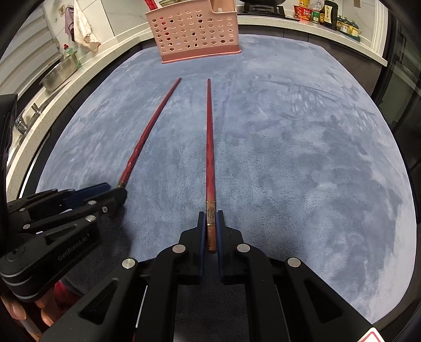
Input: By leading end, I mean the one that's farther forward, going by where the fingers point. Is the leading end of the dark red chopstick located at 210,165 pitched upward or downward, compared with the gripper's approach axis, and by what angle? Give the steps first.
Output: Ends: upper 208,79; lower 211,251
Axis, lower to upper (right, down, forward): [-0.01, -0.85, 0.52]
Fingers: [0.00, -0.22, 0.98]
Result: 46° upward
